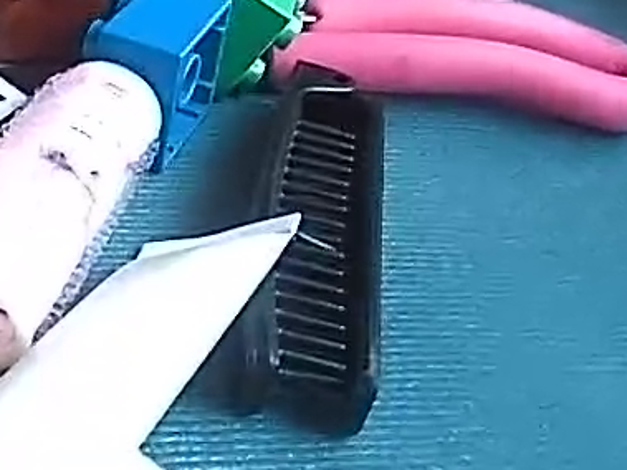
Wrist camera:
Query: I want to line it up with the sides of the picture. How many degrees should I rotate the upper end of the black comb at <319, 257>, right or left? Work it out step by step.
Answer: Ends: upper <333, 84>; lower <302, 430>
Result: turn it left by 5°
